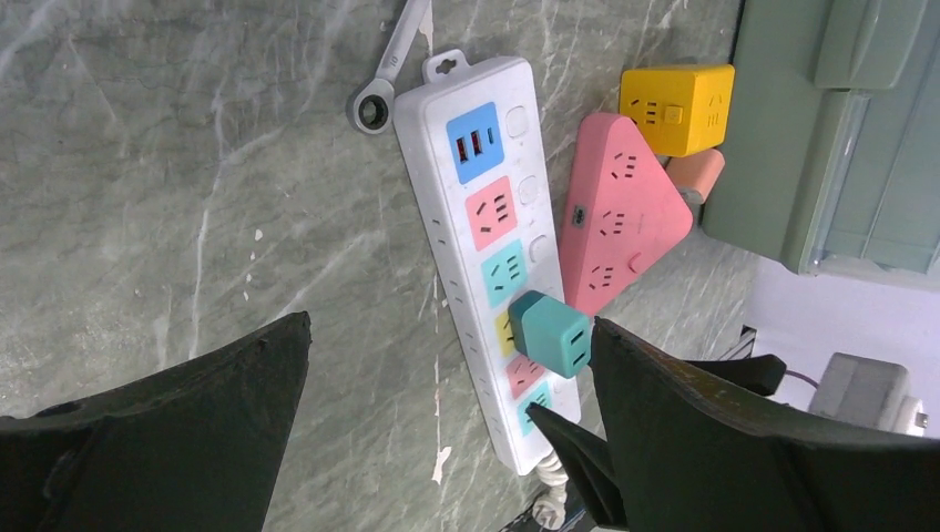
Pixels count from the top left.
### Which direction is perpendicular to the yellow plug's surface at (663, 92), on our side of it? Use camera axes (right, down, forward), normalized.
(-0.76, 0.30, -0.57)

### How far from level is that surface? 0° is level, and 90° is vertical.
90 degrees

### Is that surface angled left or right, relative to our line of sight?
left

